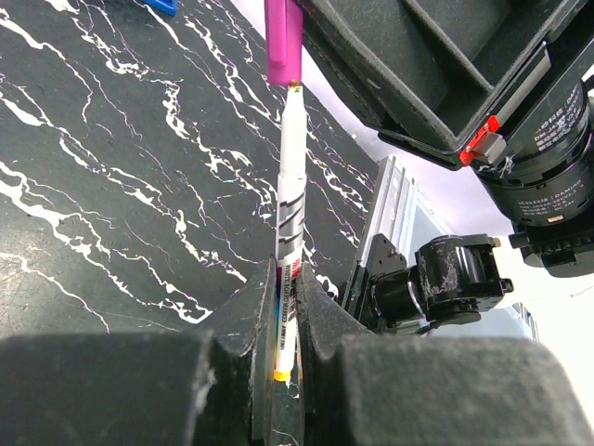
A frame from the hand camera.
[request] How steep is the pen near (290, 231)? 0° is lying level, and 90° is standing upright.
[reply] 37 degrees
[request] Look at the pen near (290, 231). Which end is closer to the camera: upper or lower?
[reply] the upper end
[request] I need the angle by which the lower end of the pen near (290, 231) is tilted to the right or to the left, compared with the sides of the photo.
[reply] to the left by 3 degrees
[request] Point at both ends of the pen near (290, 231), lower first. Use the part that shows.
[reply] (283, 380) and (297, 83)
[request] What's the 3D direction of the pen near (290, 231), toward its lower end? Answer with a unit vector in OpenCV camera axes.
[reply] [-0.05, 0.94, 0.34]
